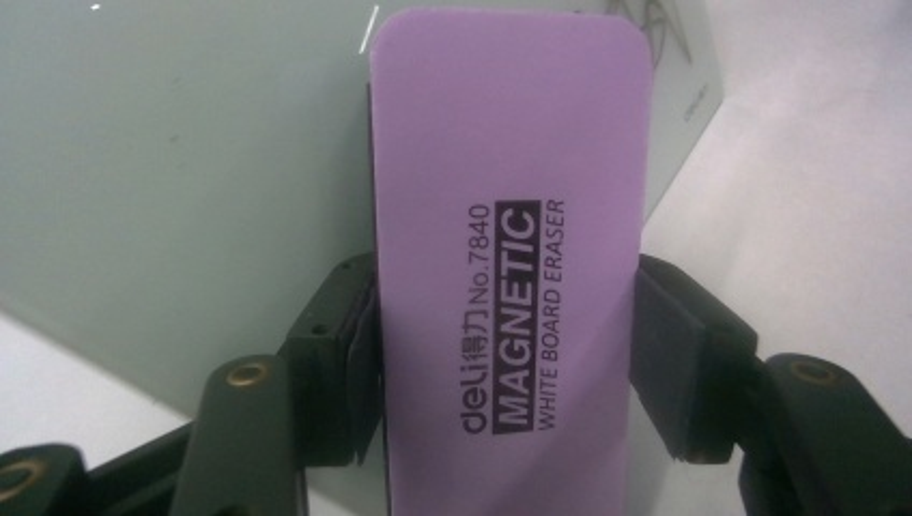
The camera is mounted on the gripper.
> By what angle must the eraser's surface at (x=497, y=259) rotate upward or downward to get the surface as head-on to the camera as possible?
turn it upward by 6°
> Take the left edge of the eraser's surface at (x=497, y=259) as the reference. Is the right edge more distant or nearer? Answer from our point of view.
more distant
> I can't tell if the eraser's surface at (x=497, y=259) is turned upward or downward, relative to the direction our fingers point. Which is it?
upward
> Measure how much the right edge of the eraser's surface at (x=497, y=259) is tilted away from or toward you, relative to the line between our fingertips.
away from me by 7°
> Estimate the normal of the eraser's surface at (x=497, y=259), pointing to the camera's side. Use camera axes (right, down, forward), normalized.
(0.13, 0.11, -0.99)
